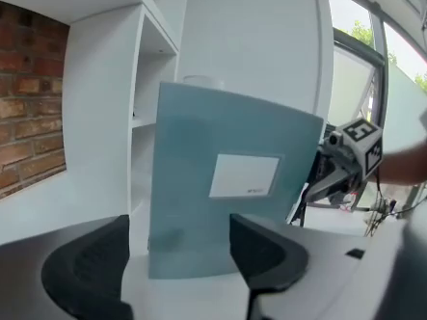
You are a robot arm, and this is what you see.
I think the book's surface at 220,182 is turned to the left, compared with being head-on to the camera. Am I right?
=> No
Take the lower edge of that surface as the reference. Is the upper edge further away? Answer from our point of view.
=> No
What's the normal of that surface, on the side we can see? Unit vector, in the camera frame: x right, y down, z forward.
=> [0.31, 0.39, -0.87]
